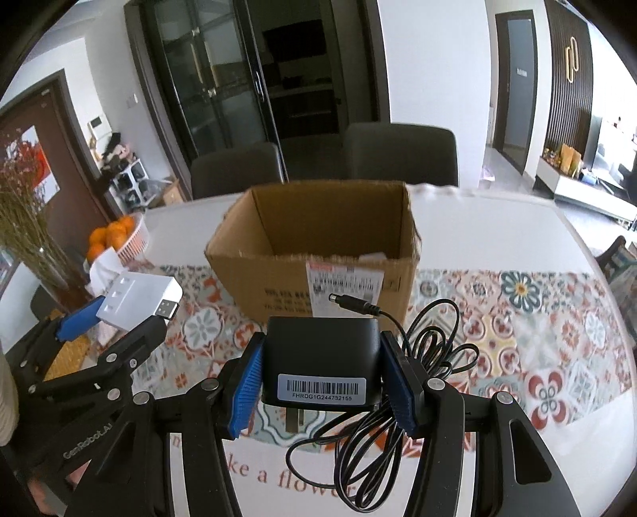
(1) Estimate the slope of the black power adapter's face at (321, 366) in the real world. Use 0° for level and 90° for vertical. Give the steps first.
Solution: Normal (right, down, forward): [-0.10, -0.41, -0.91]
Up: [-0.16, -0.70, -0.69]
Result: 21°
